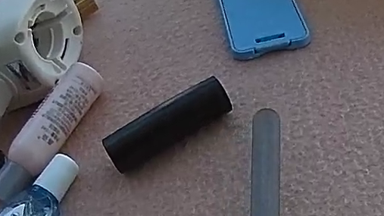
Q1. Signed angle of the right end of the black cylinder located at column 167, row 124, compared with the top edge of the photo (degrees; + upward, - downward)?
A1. 32

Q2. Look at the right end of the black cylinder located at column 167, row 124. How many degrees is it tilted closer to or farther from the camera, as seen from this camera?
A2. 2° farther from the camera.

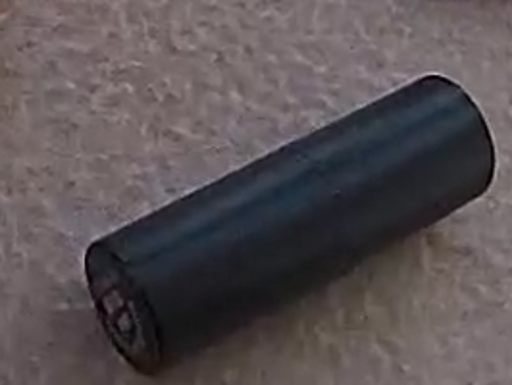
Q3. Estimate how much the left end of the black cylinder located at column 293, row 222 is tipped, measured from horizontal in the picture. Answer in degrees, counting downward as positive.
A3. 29

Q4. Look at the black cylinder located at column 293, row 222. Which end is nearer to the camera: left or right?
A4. The left end.

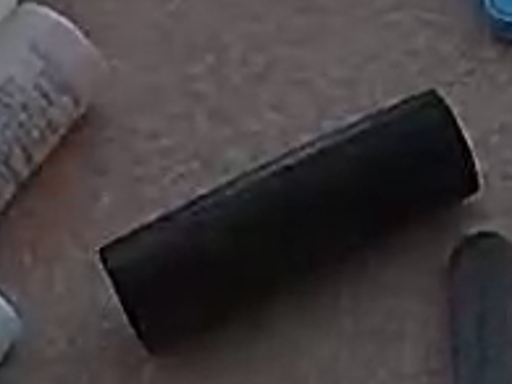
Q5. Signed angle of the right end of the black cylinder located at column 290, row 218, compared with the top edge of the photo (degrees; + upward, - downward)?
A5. 27

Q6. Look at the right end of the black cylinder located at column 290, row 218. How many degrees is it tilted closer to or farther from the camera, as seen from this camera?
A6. 5° farther from the camera.

